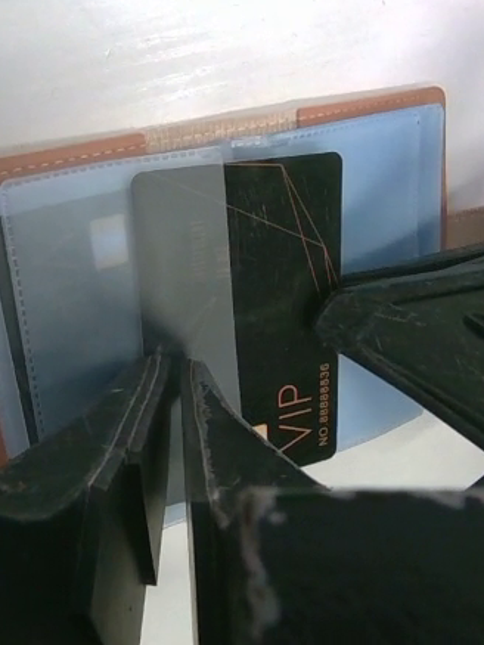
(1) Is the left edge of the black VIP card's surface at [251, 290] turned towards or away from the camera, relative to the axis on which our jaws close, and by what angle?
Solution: Towards the camera by 22°.
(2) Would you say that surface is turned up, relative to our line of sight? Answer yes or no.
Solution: No.
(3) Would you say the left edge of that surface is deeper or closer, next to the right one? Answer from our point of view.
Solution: Closer.
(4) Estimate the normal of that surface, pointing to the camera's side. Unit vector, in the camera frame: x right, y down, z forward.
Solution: [0.42, 0.26, -0.87]
